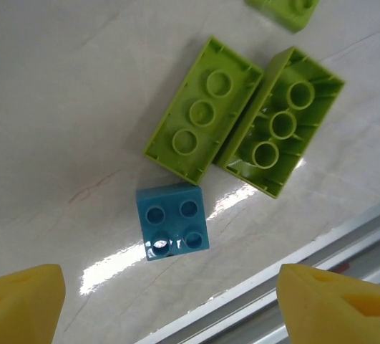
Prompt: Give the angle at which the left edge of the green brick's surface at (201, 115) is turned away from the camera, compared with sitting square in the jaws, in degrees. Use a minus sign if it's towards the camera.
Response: -5

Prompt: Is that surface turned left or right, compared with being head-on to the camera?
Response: Right.

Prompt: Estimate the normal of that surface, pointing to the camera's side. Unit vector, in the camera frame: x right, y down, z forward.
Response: [0.17, 0.15, -0.97]

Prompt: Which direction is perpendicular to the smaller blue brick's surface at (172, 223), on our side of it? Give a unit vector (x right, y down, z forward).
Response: [0.18, 0.17, -0.97]

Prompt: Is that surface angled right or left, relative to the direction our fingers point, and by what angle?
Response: Right by 6°.

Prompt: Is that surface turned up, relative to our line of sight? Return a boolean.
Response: False

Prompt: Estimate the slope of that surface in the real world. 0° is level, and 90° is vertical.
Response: 1°.

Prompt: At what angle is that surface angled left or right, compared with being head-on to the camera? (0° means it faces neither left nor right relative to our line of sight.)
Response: Right by 8°.

